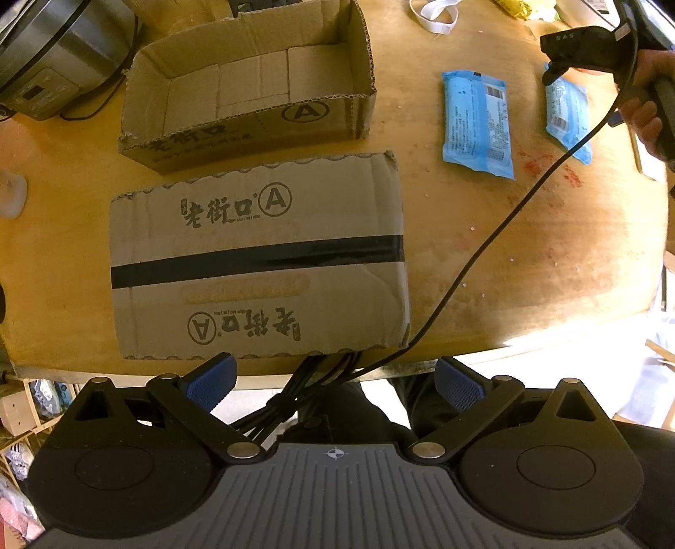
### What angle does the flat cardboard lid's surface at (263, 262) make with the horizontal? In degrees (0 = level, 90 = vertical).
1°

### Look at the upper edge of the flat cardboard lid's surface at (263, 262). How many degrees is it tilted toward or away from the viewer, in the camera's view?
3° away

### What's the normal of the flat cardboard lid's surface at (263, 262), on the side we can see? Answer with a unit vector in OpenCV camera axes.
(-0.01, -0.01, -1.00)

